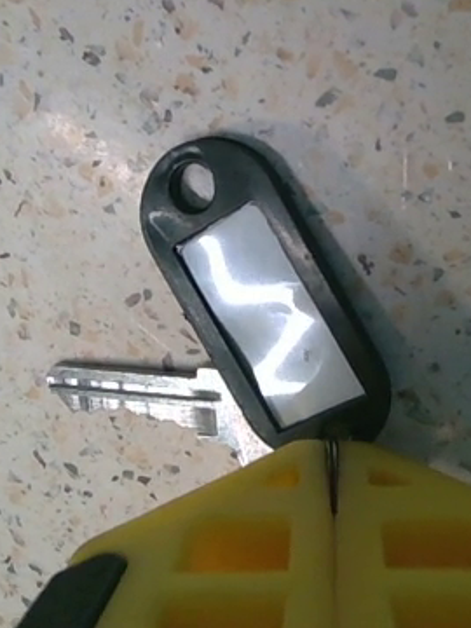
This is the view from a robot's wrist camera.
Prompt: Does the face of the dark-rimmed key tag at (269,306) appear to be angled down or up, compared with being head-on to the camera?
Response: Down

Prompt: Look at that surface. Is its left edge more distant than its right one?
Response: Yes

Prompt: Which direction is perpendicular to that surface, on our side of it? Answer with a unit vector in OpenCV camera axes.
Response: x=-0.37, y=0.33, z=-0.87

